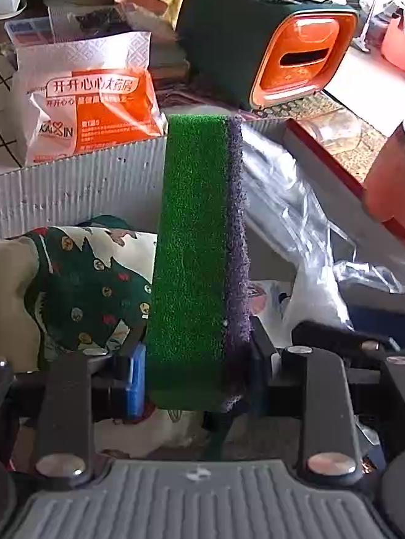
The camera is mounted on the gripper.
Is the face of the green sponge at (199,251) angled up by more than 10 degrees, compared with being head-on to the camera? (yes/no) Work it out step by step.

Normal (right, down, forward): (-0.02, -0.40, -0.92)
Result: yes

